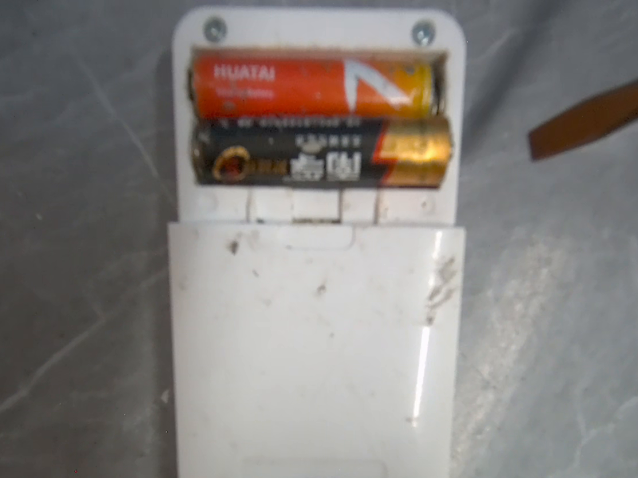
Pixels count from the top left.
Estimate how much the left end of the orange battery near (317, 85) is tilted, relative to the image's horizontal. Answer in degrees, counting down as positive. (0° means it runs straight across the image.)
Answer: -2
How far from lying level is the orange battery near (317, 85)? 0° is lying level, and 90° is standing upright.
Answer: 2 degrees.
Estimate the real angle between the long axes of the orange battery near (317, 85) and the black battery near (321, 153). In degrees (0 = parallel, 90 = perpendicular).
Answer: 2 degrees.
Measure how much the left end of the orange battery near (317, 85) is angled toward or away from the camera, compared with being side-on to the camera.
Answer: 1 degree toward.
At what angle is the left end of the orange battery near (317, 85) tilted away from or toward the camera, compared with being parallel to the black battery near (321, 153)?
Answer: 2 degrees toward.
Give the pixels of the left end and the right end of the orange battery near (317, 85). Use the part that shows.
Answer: (189, 81) and (444, 90)
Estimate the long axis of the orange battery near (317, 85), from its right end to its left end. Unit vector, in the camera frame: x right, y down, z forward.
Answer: (-1.00, -0.03, -0.03)
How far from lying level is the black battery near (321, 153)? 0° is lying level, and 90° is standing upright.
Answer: 1 degree.
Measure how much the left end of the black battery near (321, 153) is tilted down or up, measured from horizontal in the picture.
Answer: 1 degree up.
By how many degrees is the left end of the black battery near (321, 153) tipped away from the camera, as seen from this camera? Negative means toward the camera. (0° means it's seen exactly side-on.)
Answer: 1
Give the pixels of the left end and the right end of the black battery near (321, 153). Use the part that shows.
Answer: (192, 152) and (451, 155)
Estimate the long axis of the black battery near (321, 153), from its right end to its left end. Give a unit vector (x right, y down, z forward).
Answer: (-1.00, -0.02, 0.01)
